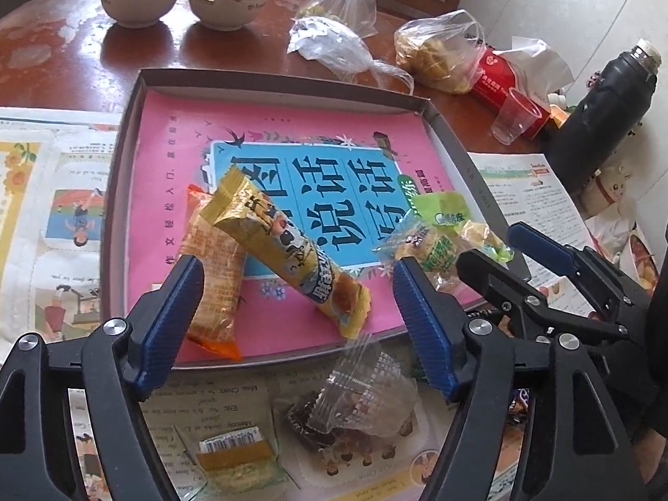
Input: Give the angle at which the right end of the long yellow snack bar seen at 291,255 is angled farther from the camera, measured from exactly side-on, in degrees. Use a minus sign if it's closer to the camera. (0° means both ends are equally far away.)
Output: 18
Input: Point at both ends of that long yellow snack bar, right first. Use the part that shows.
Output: 369,323 and 215,183
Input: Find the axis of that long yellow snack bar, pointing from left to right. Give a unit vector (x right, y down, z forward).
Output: [0.68, 0.64, 0.36]
